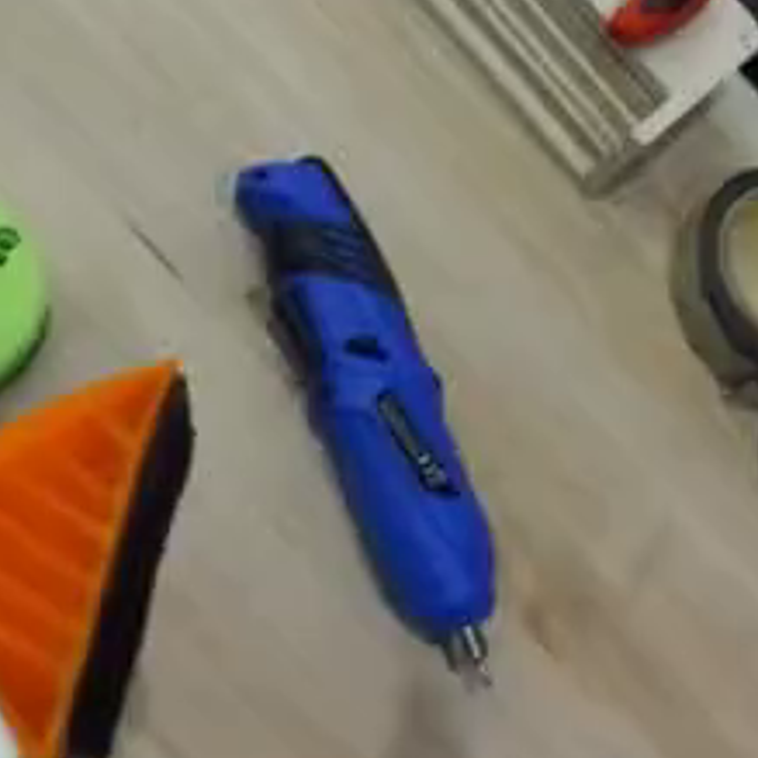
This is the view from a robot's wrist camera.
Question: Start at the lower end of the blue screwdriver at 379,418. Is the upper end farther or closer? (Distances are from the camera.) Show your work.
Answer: Ends: upper 282,156; lower 477,687
Axis, lower to upper (right, down, forward): [-0.34, -0.92, 0.21]
Result: farther

